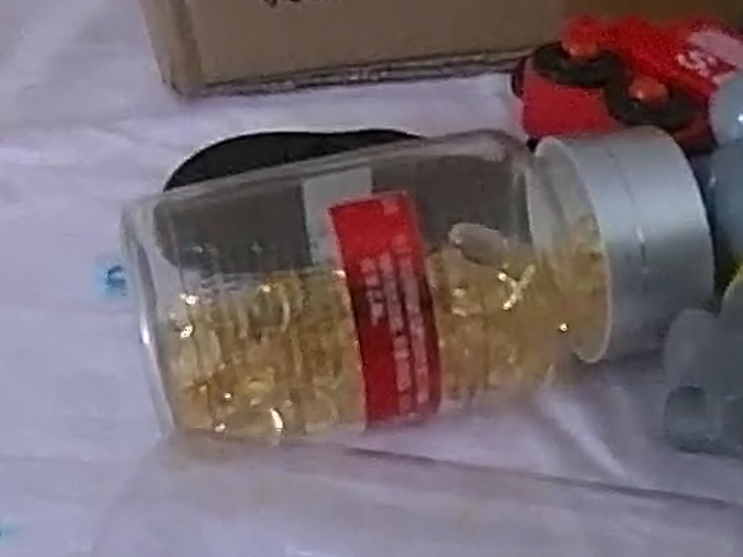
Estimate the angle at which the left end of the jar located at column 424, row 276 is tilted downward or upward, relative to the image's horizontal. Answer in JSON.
{"direction": "down", "degrees": 12}
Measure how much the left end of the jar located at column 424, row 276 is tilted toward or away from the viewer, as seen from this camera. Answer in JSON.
{"direction": "toward", "degrees": 12}
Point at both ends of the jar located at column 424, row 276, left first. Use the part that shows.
column 143, row 342 and column 708, row 222
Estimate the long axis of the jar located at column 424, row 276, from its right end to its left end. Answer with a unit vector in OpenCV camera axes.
[-0.97, 0.21, -0.15]
